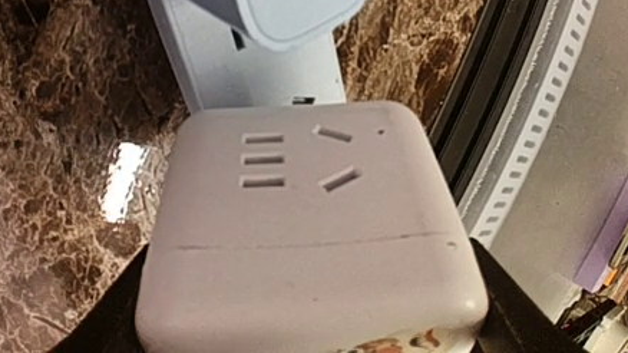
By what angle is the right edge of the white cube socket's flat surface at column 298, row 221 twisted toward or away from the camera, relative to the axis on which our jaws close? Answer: 0°.
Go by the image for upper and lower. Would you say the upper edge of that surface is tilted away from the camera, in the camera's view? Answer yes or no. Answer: Yes.
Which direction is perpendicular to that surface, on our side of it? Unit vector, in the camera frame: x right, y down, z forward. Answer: [-0.01, -0.73, -0.68]
